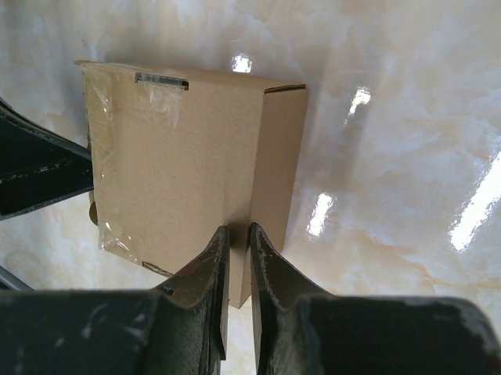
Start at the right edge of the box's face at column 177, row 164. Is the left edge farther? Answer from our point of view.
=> yes
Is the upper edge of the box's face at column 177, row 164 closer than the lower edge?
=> yes
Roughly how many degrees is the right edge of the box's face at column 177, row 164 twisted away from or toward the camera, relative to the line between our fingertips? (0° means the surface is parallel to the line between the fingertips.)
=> 26 deg toward the camera
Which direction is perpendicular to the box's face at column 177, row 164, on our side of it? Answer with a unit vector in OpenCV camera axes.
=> [-0.43, 0.31, -0.85]
